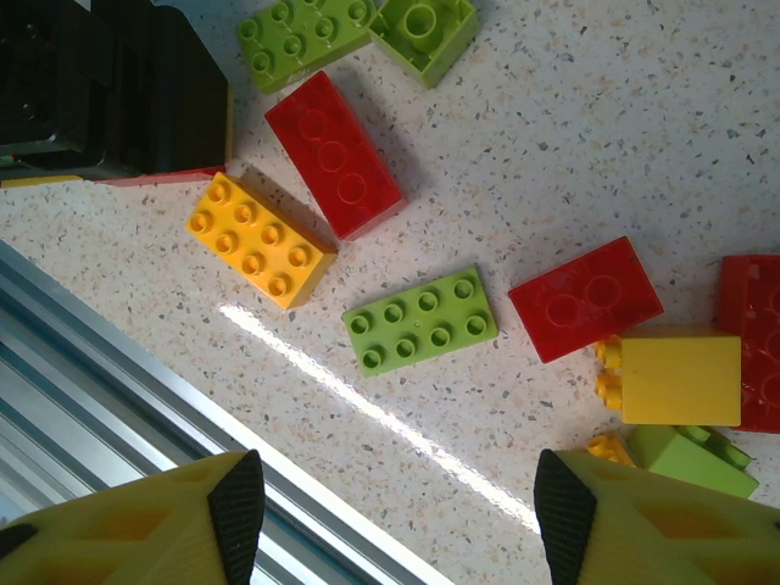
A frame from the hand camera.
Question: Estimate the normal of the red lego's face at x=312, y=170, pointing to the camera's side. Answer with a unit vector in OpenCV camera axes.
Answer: [-0.23, 0.06, -0.97]

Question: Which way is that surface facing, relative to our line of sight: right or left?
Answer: Left.

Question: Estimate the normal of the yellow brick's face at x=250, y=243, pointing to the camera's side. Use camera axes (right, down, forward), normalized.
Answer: [-0.19, 0.05, -0.98]

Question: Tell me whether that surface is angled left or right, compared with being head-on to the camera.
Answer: Left.

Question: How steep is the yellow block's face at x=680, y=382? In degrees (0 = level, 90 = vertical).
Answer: 1 degree.

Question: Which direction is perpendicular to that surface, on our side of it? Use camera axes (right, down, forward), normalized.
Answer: [-0.24, 0.06, -0.97]

